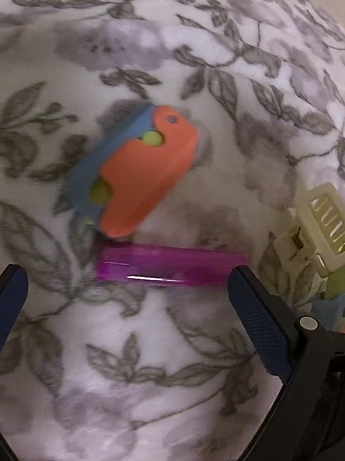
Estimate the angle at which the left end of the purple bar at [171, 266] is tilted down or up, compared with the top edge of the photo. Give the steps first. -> Ends: left [96, 260]; right [246, 269]
Result: up by 4 deg
